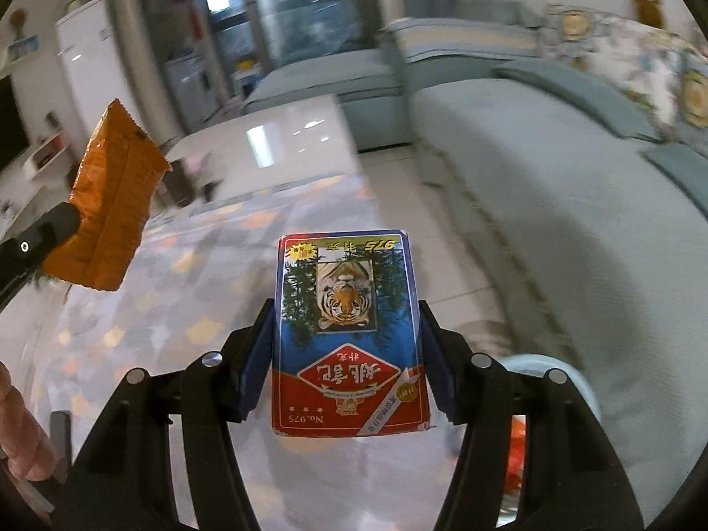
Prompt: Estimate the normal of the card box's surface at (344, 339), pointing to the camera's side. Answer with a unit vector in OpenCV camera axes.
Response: [0.01, -0.43, -0.90]

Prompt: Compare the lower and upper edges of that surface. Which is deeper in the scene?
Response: upper

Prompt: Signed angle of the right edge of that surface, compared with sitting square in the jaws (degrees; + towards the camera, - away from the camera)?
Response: 1

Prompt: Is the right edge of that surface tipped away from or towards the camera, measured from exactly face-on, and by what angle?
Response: towards by 1 degree

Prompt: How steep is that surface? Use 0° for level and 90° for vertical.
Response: 17 degrees

